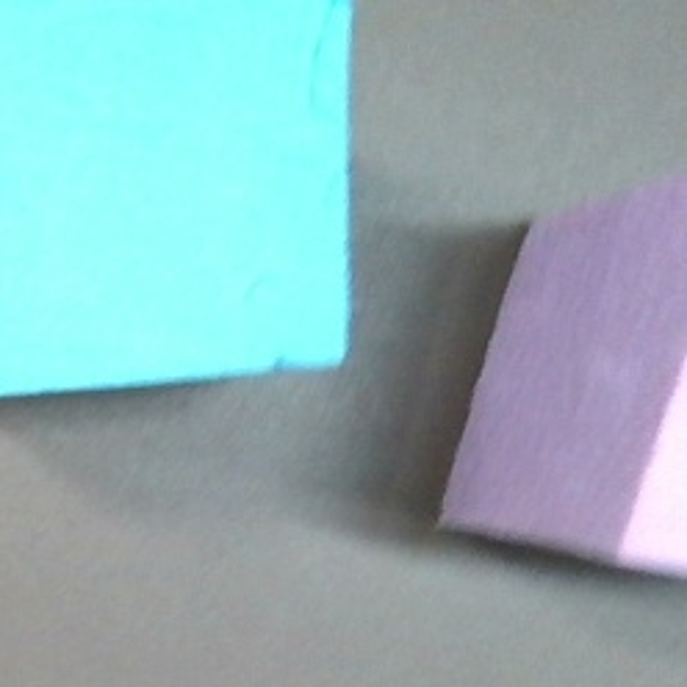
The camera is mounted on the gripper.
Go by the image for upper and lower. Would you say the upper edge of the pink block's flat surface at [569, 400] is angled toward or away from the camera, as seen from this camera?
away
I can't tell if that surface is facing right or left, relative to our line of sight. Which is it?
left
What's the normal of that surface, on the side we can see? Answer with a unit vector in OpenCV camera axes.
[-0.91, -0.19, -0.38]
